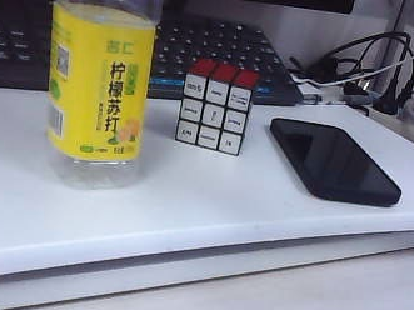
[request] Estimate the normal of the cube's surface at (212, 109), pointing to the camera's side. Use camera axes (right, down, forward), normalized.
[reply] [-0.18, 0.34, -0.92]
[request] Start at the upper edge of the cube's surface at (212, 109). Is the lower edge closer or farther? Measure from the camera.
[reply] Farther.
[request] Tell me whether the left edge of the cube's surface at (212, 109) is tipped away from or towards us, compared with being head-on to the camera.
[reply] Away.
